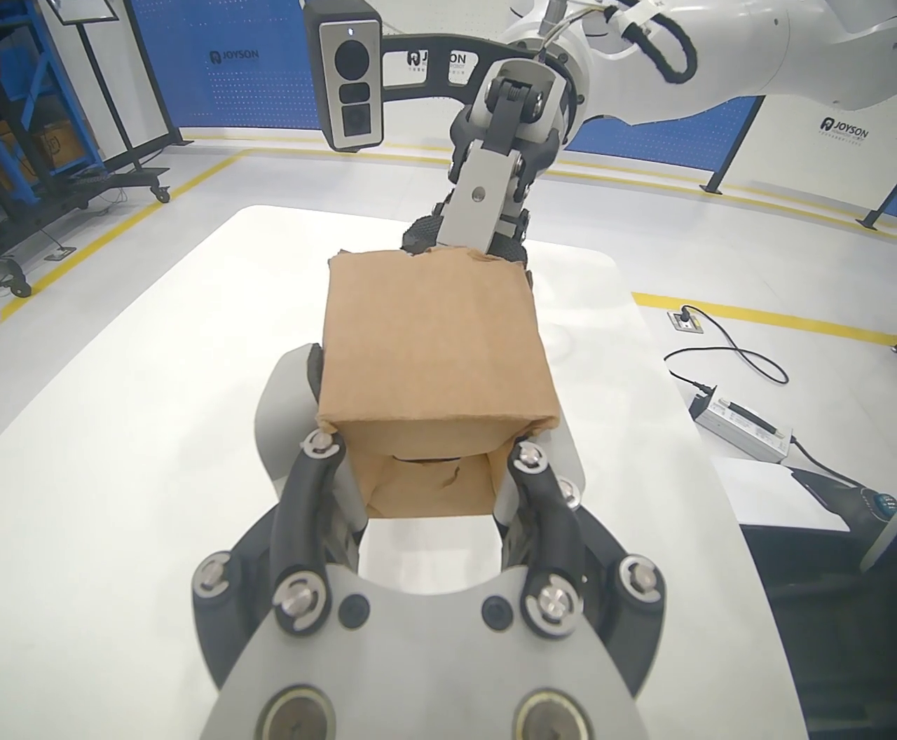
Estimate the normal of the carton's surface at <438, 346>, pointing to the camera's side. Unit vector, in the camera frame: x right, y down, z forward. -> [0.07, -0.59, -0.81]
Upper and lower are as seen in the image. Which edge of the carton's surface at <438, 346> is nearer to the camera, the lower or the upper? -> the lower edge
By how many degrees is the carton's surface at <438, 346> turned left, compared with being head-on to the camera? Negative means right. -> -3
